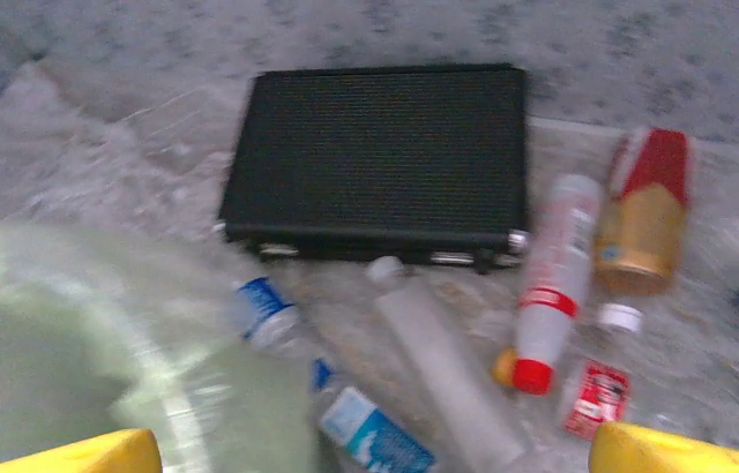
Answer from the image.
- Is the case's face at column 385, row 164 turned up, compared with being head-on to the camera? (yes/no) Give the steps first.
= Normal (right, down, forward): [-0.16, -0.42, -0.89]
Result: yes
